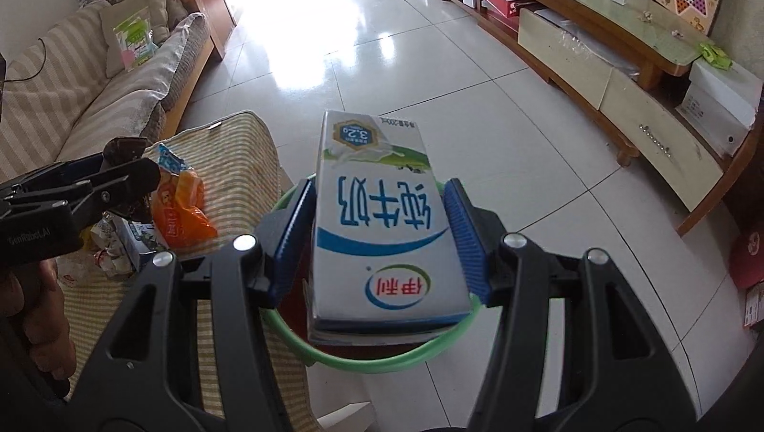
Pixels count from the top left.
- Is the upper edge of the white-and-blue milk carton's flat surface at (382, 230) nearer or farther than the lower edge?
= Farther
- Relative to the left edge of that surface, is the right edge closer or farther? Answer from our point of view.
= Farther
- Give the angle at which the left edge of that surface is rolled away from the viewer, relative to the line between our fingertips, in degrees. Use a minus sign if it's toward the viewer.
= -11
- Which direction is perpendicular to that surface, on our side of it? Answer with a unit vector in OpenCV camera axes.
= [0.19, -0.58, -0.79]
